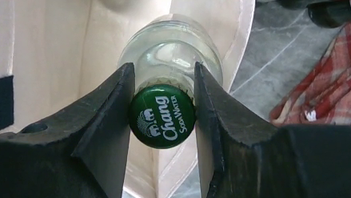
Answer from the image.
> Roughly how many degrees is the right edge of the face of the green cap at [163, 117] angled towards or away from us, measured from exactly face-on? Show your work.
Normal (right, down, forward): (-0.01, 0.39, -0.92)
Result: towards by 3 degrees
